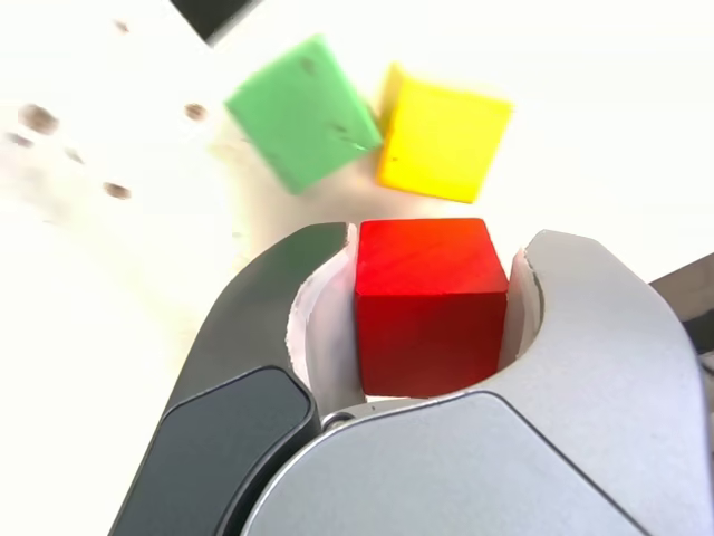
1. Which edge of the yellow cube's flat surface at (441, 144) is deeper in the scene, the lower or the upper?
lower
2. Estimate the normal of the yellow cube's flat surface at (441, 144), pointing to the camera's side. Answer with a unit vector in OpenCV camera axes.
[0.05, 0.58, -0.82]
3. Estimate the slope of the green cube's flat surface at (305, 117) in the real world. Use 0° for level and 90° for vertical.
0°
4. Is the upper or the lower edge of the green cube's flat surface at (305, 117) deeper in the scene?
lower
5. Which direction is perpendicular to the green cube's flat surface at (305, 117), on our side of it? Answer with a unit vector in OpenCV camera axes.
[0.06, 0.56, -0.82]
